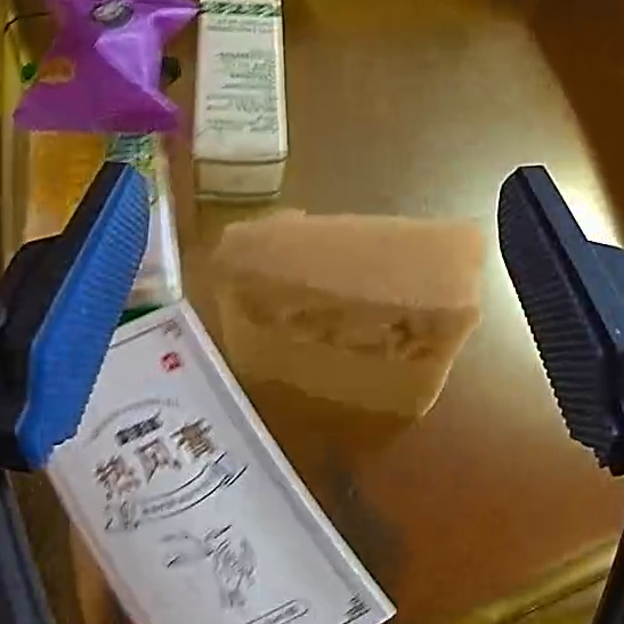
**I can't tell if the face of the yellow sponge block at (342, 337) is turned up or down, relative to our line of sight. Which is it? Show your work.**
Normal (right, down, forward): (-0.13, 0.83, -0.54)
Result: down

